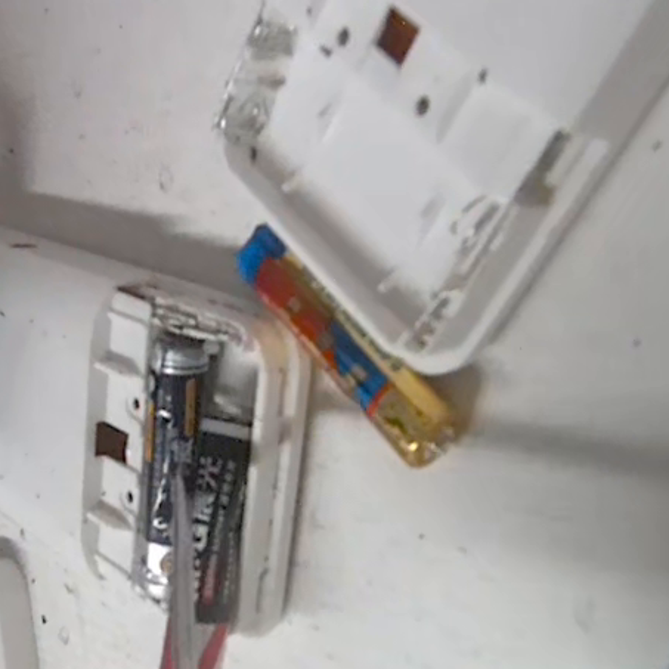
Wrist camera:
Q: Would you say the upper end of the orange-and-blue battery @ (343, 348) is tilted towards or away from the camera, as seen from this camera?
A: away
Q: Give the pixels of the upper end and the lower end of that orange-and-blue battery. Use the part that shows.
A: (243, 243) and (443, 453)
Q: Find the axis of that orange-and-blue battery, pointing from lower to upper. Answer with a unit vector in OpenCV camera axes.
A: (-0.63, -0.62, 0.47)
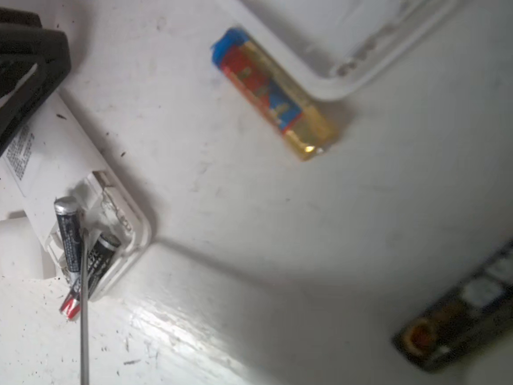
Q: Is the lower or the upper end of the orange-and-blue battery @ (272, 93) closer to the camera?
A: the lower end
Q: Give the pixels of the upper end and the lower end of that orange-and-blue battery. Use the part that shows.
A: (220, 37) and (325, 149)
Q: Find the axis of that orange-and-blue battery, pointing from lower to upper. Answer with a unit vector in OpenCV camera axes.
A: (-0.60, -0.78, 0.20)
